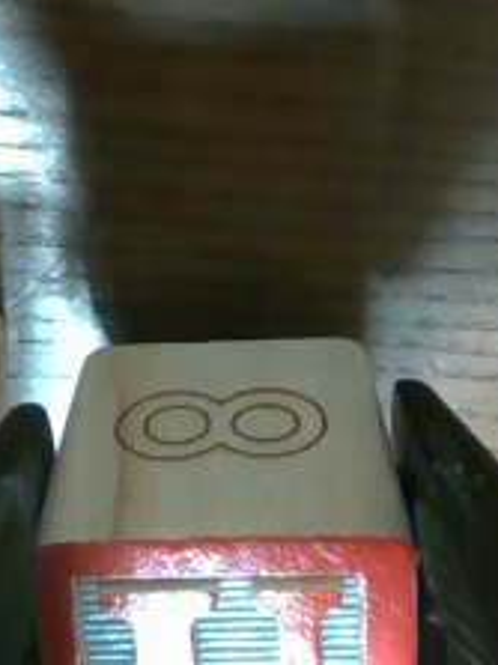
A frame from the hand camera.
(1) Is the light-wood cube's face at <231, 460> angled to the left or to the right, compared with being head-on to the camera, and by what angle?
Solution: 2 degrees left
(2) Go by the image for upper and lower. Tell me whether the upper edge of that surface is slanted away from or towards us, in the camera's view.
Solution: away
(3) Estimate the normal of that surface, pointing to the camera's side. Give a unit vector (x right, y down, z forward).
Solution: [-0.01, -0.76, -0.64]
